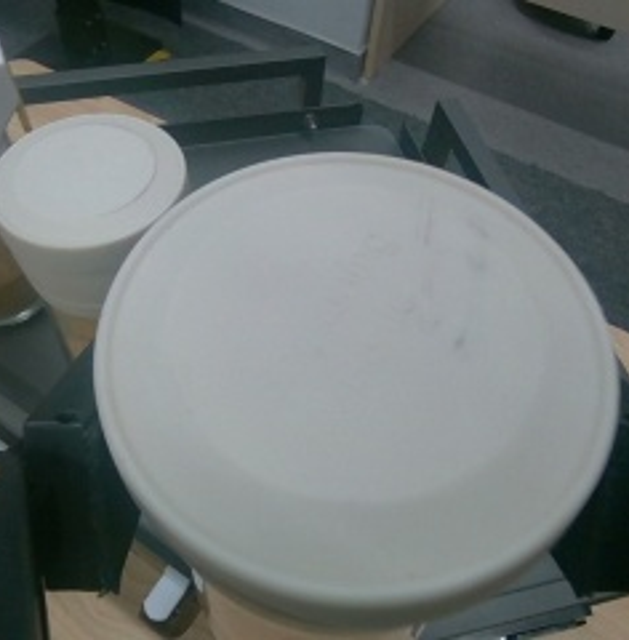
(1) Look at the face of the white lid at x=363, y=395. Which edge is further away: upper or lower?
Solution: upper
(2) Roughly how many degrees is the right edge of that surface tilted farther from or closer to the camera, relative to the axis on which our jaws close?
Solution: closer by 1°
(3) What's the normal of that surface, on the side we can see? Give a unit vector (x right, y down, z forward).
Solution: x=0.05, y=-0.54, z=-0.84
